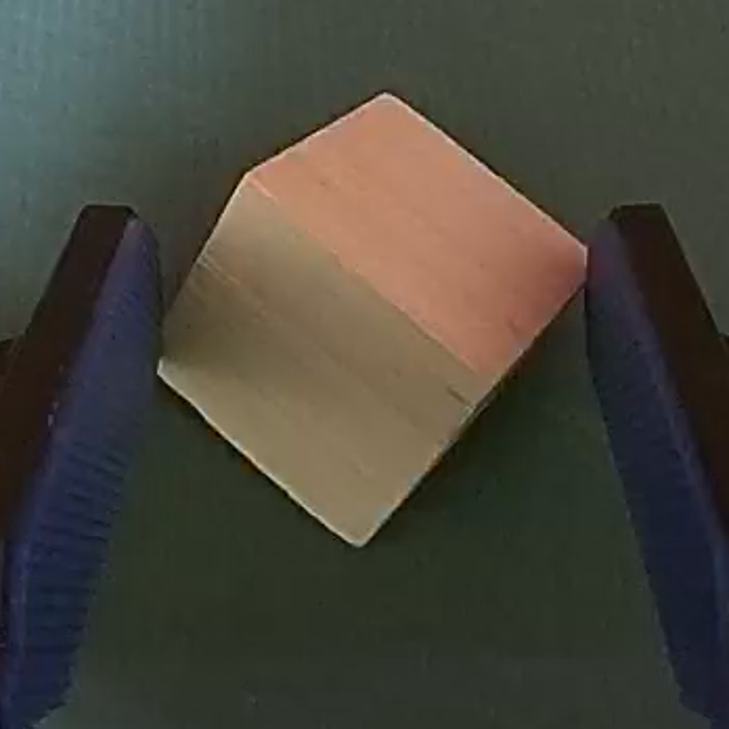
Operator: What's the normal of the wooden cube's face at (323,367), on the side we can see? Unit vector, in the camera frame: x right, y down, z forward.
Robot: (-0.46, 0.41, -0.79)
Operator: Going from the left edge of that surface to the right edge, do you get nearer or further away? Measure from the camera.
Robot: Nearer.
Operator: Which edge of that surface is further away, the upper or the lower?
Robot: The lower edge.
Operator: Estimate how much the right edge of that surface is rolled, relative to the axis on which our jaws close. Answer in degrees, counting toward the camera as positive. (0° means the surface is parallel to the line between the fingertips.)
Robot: 27
